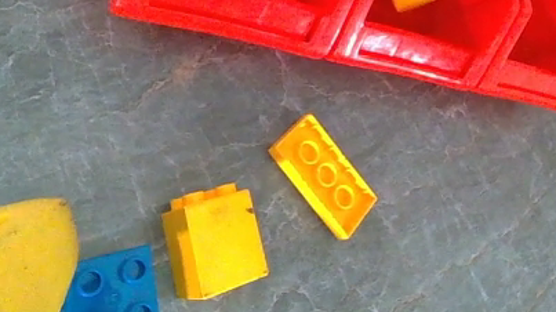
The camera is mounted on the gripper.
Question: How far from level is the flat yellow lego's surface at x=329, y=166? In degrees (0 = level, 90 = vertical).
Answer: 1 degree

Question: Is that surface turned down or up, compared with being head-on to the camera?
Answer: up

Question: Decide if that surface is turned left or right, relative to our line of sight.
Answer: right

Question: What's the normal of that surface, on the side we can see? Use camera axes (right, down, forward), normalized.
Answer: [0.48, -0.20, -0.85]

